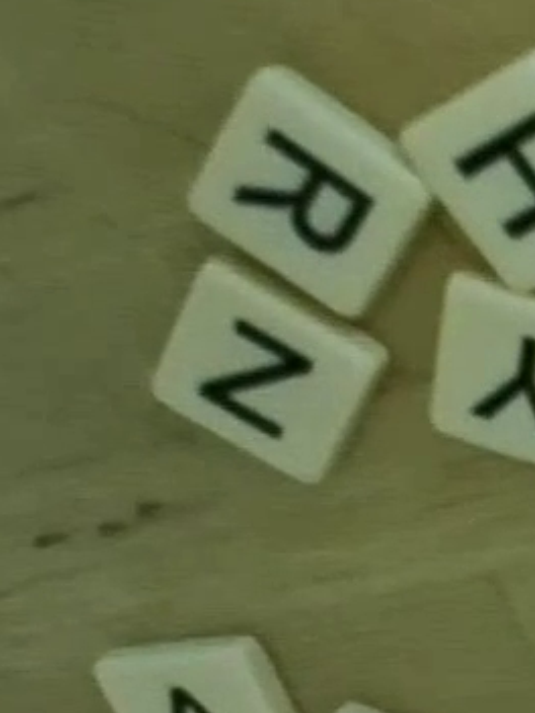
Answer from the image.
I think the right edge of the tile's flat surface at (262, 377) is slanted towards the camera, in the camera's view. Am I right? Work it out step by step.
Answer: Normal (right, down, forward): x=-0.50, y=0.34, z=-0.79
Result: Yep
